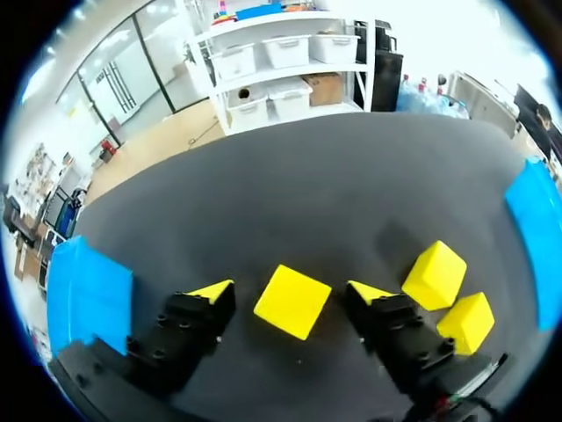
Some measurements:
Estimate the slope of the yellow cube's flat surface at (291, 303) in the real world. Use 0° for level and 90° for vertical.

3°

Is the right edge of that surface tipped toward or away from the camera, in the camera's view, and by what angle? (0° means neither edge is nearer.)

4° toward the camera

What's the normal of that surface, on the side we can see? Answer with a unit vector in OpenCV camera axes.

(-0.11, -0.51, -0.85)

